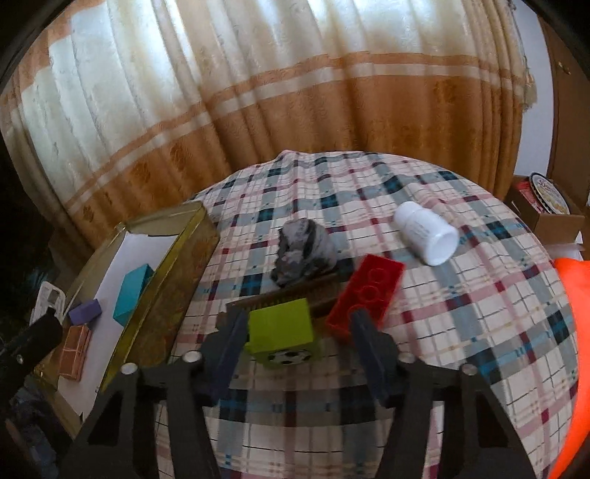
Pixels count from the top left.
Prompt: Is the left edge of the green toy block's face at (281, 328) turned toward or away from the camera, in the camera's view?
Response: Away from the camera

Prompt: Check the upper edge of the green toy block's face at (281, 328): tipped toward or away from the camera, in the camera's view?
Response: Away from the camera

